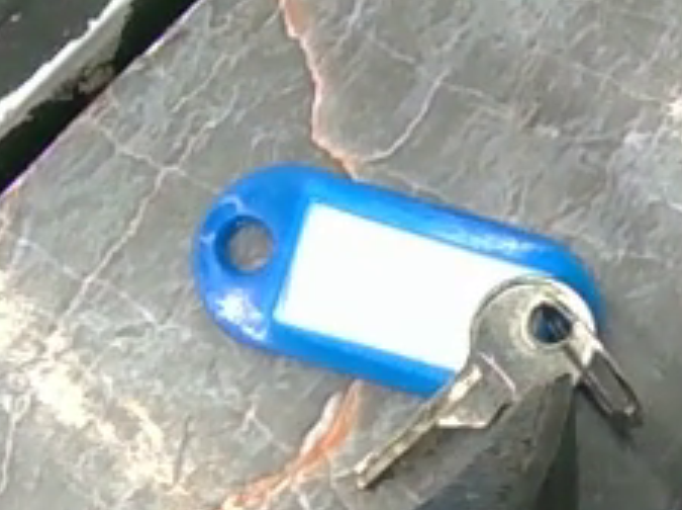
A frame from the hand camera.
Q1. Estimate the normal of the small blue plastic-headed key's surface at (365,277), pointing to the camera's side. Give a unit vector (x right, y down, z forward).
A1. [-0.17, -0.11, -0.98]

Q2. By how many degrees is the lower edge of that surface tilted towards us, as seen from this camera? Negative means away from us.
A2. 5

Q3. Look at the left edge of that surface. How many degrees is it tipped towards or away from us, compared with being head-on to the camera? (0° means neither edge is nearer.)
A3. 9° away

